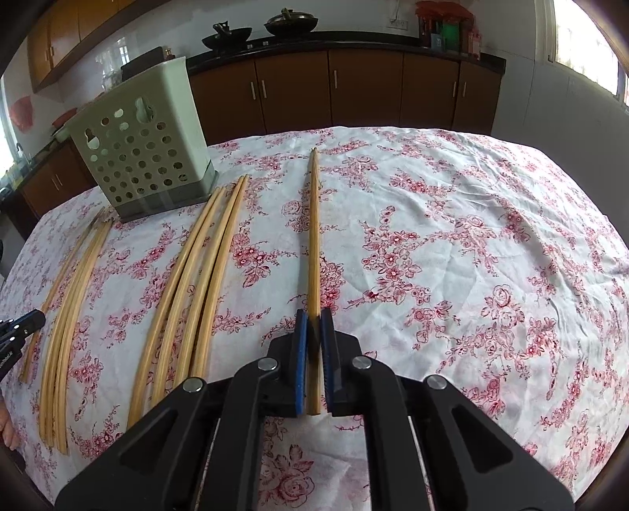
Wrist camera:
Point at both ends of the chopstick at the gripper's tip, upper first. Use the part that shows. <314, 147> and <313, 414>
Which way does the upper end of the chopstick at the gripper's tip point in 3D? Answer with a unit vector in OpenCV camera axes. x=0.00, y=-0.76, z=0.65
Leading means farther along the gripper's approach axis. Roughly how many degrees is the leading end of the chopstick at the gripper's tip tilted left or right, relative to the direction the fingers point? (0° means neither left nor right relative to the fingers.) 0°.
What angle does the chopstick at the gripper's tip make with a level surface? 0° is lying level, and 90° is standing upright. 0°.
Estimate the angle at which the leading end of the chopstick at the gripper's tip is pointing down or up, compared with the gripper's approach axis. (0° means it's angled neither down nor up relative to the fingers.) Up by 34°.
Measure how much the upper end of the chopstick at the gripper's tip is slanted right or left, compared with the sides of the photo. 0°.
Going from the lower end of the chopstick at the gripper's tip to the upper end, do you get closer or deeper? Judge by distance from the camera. Deeper.
